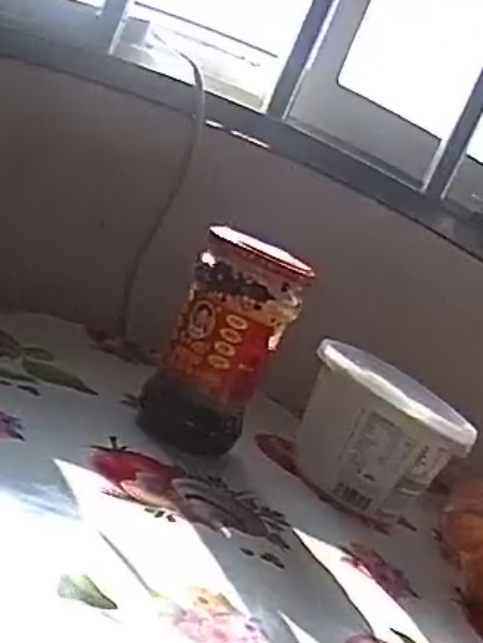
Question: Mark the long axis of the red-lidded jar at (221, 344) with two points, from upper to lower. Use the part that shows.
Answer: (264, 242) and (176, 447)

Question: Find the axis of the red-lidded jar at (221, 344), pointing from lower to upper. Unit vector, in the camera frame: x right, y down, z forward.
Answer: (0.40, -0.90, -0.20)

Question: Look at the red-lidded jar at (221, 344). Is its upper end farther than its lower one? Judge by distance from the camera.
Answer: no

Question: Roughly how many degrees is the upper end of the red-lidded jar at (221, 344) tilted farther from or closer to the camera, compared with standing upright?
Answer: 1° closer

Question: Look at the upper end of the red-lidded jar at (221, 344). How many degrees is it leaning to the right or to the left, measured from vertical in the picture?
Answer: 23° right

